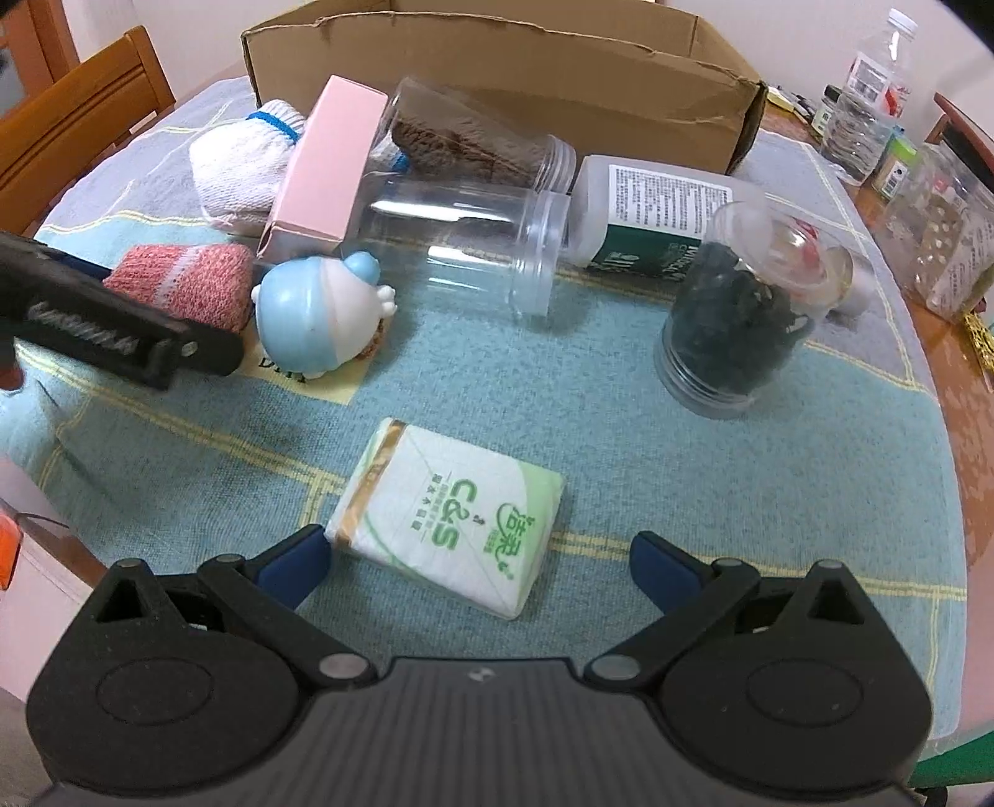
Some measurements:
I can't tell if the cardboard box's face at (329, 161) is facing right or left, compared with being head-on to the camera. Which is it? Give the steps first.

Normal (right, down, forward): x=0.57, y=-0.04, z=-0.82
Result: right

